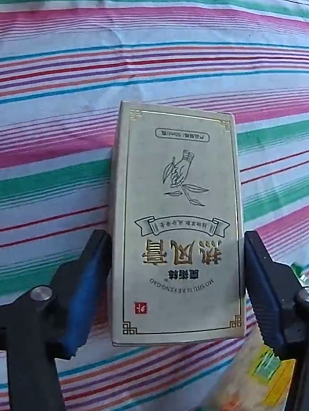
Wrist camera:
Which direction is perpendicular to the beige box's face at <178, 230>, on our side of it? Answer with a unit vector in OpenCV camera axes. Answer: x=0.14, y=-0.22, z=-0.96
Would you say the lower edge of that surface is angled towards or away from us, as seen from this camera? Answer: Towards.
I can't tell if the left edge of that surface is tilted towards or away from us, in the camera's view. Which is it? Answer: Towards.
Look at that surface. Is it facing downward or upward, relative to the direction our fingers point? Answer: Up.
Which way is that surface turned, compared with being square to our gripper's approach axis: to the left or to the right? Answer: Right.
